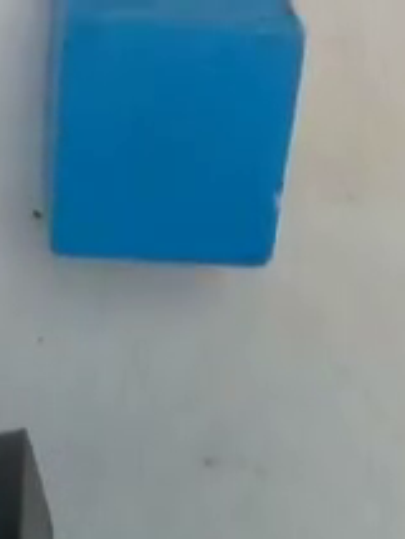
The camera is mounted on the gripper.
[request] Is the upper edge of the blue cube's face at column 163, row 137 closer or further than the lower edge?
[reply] closer
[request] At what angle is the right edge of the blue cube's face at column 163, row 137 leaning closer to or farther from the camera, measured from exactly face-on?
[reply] 7° farther from the camera
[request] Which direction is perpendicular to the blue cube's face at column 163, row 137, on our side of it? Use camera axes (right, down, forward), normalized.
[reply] x=0.13, y=0.43, z=-0.89
